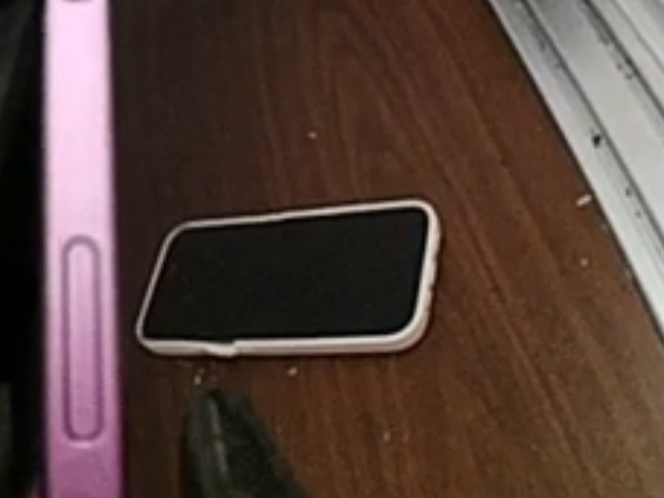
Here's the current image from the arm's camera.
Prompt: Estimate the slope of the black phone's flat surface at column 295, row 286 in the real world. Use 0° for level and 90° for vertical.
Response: 1 degree

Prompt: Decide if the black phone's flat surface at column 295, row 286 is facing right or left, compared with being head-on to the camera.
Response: left

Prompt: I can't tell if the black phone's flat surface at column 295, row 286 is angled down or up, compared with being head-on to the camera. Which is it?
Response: up

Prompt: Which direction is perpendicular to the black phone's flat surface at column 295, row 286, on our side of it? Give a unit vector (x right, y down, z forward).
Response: x=-0.38, y=-0.53, z=-0.76

